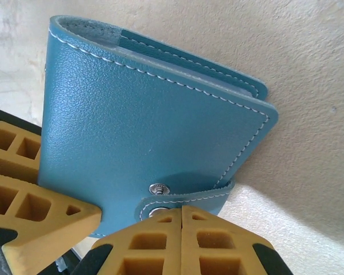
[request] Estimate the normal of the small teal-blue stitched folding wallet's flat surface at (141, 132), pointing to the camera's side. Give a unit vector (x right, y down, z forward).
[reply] (-0.01, 0.63, -0.77)
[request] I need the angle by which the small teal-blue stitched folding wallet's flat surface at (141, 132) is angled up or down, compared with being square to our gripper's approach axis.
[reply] 12° down
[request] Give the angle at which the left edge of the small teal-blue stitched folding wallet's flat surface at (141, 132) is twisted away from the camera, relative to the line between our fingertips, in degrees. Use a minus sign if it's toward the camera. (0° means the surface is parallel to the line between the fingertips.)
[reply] -2
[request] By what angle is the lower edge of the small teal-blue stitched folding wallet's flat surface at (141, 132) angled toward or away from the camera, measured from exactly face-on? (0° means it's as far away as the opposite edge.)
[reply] 38° away
